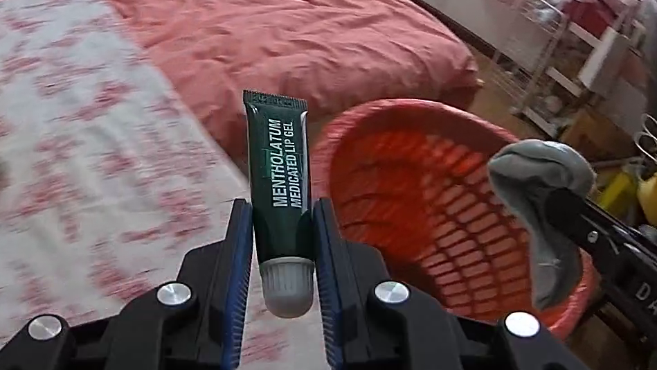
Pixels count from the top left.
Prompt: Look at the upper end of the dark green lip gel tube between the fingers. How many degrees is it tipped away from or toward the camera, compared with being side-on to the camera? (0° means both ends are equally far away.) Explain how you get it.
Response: Ends: upper (273, 88); lower (293, 318)
Axis, lower to upper (right, down, forward): (-0.13, -0.93, 0.36)
Result: 21 degrees away from the camera.

